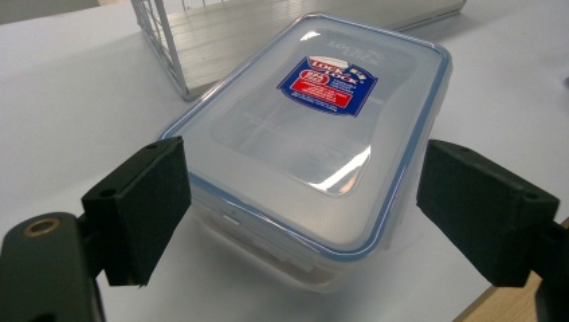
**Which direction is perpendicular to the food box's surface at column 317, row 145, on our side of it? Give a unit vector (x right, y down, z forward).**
x=0.02, y=-0.60, z=-0.80

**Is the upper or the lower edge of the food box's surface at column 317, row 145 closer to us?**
lower

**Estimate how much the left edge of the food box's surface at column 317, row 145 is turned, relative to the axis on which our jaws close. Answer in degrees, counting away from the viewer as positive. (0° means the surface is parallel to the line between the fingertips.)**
-1

